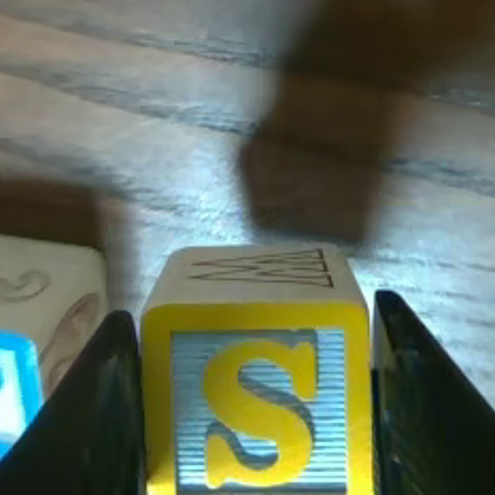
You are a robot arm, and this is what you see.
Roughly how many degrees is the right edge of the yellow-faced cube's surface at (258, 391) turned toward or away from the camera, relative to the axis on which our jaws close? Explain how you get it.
Normal (right, down, forward): x=-0.04, y=0.22, z=-0.97
Line between the fingertips: x=1.00, y=0.01, z=0.01
Result: 3° toward
